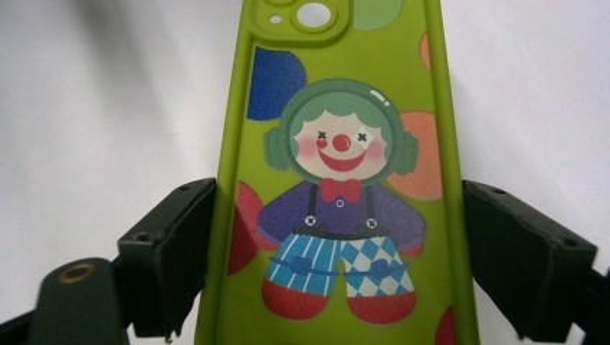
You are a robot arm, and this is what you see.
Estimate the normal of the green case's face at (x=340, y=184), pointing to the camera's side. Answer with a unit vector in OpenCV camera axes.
[-0.02, -0.27, -0.96]
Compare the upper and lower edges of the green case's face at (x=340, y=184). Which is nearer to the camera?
the lower edge
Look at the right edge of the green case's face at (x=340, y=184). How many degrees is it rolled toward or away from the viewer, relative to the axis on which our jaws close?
toward the viewer by 2 deg
